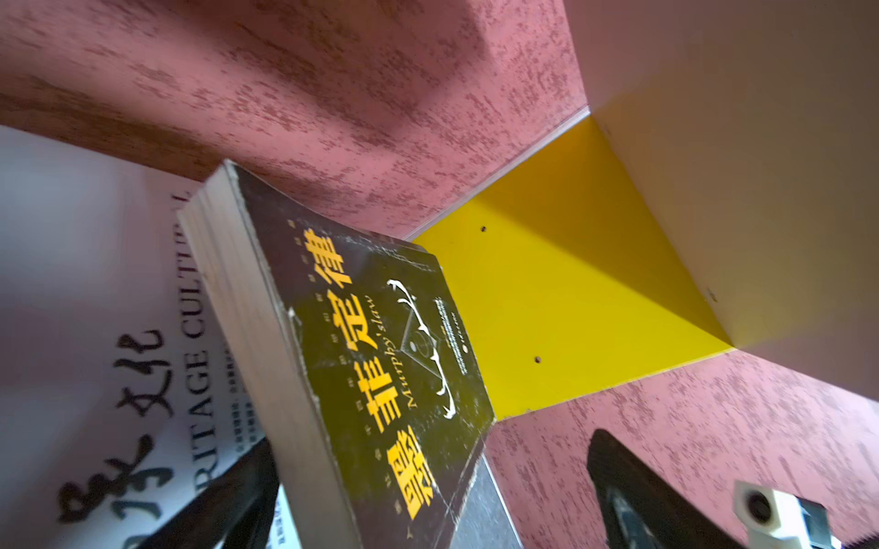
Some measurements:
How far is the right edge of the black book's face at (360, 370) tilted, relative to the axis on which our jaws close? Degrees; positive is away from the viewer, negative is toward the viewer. 63
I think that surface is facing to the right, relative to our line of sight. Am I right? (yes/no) Yes
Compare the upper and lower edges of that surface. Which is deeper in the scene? The upper edge
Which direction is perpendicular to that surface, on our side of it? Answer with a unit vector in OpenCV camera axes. [0.89, -0.41, -0.20]
